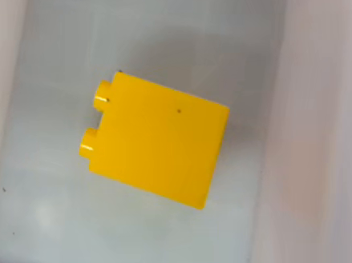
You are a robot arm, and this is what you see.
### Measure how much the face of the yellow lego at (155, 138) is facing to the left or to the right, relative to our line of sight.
1° right

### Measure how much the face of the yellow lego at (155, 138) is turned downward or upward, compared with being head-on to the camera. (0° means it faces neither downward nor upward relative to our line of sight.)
1° up

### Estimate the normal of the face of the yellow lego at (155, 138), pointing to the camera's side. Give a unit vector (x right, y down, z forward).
(0.06, -0.02, -1.00)

